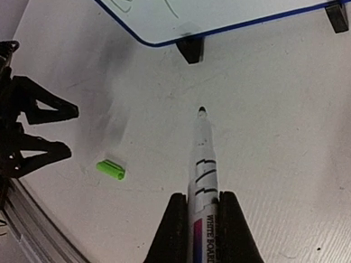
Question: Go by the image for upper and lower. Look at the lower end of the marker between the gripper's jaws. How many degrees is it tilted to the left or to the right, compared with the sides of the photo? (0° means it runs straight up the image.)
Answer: 0°.

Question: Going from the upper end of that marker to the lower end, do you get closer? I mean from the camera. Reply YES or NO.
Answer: YES

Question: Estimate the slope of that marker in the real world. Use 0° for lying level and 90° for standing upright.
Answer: 40°.

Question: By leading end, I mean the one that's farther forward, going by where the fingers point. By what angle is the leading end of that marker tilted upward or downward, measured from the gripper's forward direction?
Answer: 9° down.

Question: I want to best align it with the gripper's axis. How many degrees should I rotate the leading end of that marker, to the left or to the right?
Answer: 0°.

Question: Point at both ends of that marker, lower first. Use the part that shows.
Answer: (202, 262) and (203, 107)

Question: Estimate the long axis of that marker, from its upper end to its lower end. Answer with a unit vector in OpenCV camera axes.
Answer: [-0.09, 0.54, -0.84]

